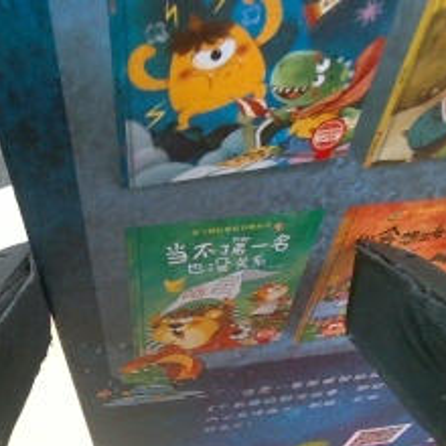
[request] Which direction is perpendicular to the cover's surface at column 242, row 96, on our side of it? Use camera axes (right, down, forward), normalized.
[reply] (0.25, 0.63, -0.74)
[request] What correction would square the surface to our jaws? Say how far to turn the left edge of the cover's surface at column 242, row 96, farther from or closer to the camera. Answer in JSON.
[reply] {"turn": "farther", "degrees": 8}
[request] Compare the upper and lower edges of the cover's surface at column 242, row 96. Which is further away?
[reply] Lower.
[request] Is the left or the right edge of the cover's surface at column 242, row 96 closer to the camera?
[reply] Left.
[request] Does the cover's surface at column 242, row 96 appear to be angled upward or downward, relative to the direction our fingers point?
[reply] Down.
